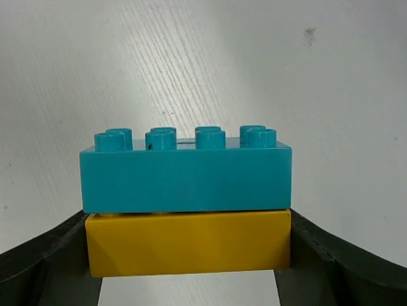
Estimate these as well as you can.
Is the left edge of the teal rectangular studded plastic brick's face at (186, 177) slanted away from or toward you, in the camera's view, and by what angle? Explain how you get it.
Normal (right, down, forward): x=0.07, y=0.08, z=-0.99
Result: toward me by 1 deg

